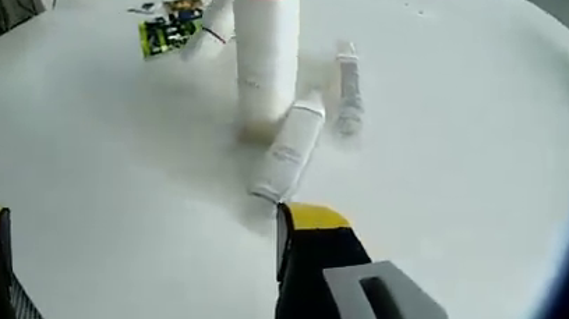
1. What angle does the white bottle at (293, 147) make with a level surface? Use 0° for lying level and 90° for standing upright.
1 deg
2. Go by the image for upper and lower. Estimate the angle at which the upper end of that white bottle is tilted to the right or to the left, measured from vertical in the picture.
right by 26 deg
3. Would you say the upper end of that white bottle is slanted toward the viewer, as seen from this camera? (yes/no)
no
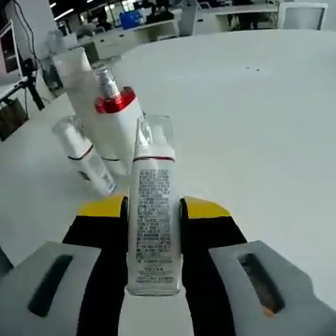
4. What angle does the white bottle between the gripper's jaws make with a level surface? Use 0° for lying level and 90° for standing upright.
8 deg
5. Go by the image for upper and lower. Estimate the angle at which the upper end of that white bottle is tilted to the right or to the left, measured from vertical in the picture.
right by 1 deg
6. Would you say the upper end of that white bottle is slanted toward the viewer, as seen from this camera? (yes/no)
no
